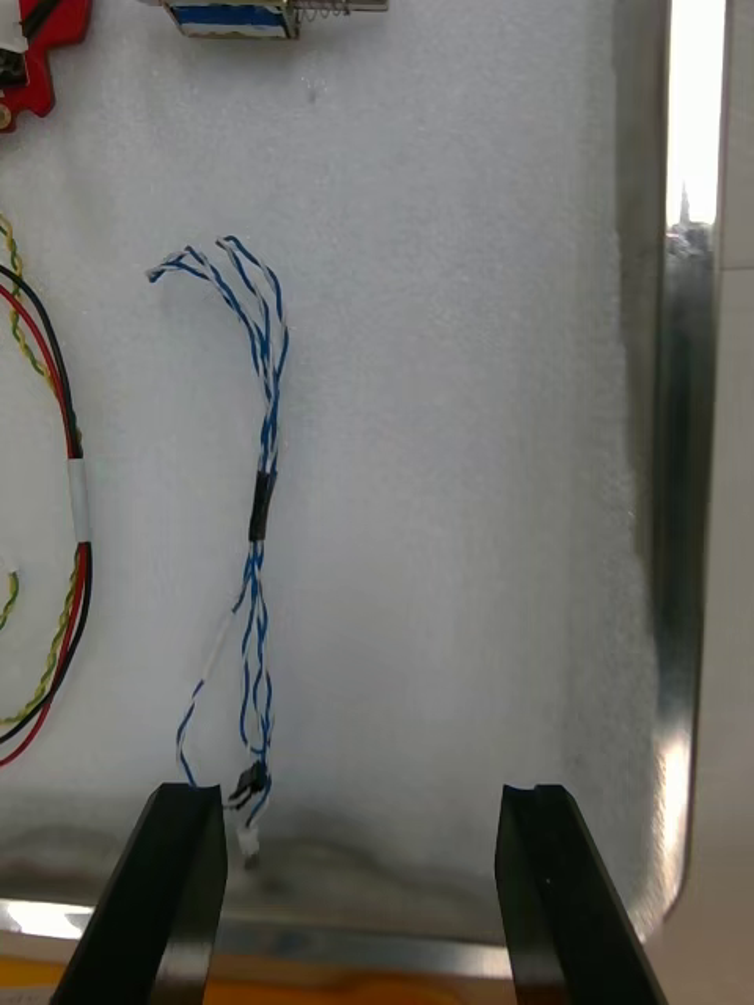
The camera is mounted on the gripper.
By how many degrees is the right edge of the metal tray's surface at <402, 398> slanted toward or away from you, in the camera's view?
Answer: toward by 4°
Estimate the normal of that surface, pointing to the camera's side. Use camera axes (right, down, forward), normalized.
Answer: [-0.12, 0.17, -0.98]
